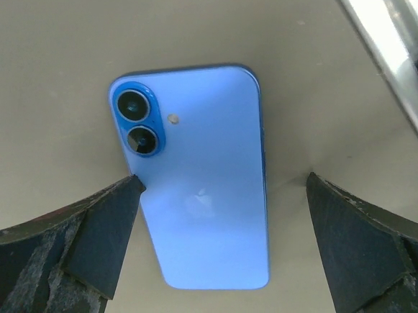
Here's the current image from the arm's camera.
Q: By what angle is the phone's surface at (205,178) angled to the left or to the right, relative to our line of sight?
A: 10 degrees to the left
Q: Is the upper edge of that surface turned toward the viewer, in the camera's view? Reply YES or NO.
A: YES
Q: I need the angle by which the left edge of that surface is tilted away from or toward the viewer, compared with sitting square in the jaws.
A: 5 degrees away from the viewer
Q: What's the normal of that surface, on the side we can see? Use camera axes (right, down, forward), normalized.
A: [-0.14, 0.50, -0.85]
